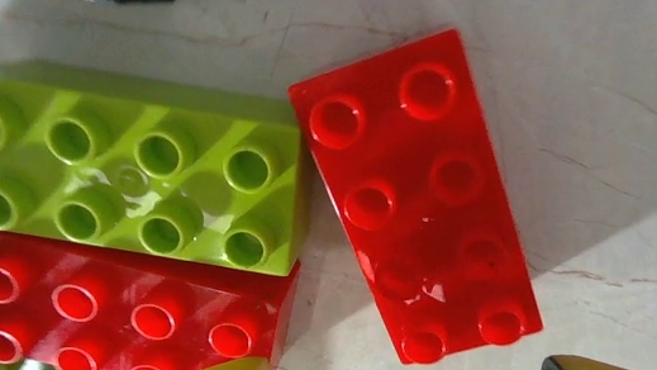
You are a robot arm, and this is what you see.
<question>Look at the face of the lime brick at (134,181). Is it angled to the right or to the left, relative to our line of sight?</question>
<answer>to the left</answer>
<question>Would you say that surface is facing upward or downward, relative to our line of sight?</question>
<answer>downward</answer>
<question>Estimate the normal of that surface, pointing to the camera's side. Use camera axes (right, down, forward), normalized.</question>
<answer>(-0.15, 0.30, -0.94)</answer>
